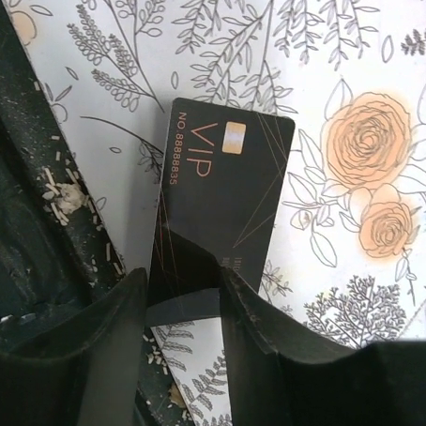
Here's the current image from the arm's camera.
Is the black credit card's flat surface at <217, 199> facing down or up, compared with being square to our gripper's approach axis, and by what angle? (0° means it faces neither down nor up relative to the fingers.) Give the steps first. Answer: Normal (right, down, forward): x=0.32, y=0.30, z=-0.90
Fingers: x=-0.05, y=-0.73, z=0.68
Result: up by 29 degrees
